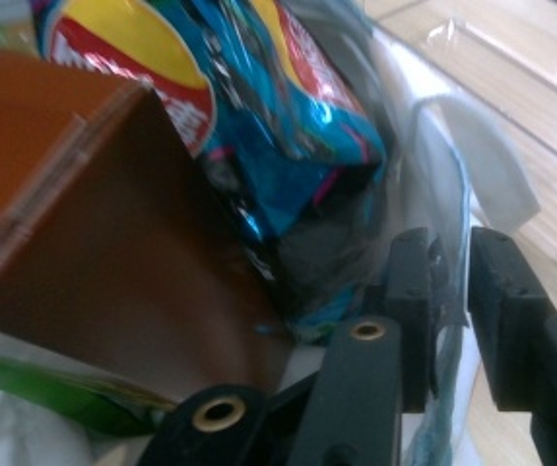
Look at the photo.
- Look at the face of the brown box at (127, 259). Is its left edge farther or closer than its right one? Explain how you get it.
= Normal (right, down, forward): [0.89, 0.28, -0.36]
Result: Closer
